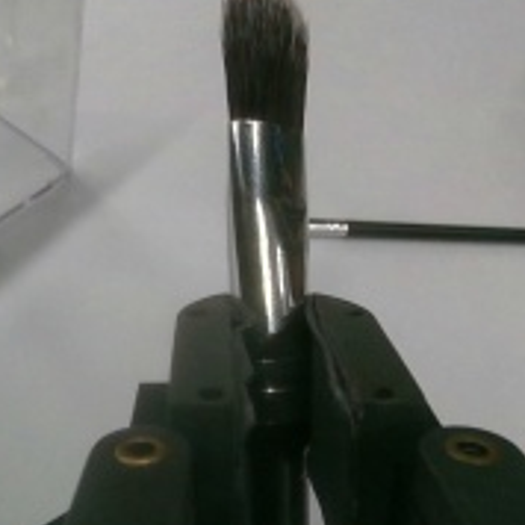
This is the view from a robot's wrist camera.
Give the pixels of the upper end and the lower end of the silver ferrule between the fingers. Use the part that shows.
(268, 120) and (273, 331)

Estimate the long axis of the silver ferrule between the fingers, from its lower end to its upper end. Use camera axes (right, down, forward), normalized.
(-0.03, -1.00, -0.05)

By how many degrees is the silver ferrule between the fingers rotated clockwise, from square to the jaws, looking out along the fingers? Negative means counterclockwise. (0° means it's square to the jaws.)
-2

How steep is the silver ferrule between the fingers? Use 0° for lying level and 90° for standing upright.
41°

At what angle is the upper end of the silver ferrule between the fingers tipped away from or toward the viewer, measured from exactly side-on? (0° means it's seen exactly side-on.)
0°

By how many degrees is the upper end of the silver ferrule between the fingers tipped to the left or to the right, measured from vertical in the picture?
To the left by 1°

